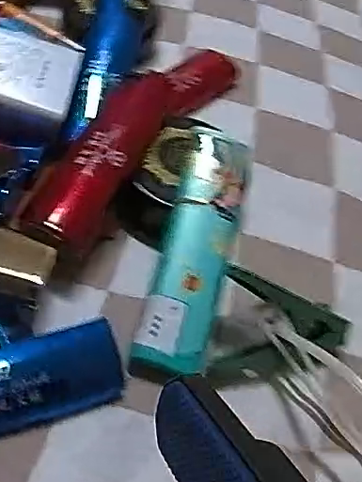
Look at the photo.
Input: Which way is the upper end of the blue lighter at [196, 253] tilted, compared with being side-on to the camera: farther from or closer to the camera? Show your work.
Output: Ends: upper [222, 131]; lower [161, 373]
Axis, lower to upper (right, down, forward): x=0.24, y=-0.87, z=0.43
Result: Farther.
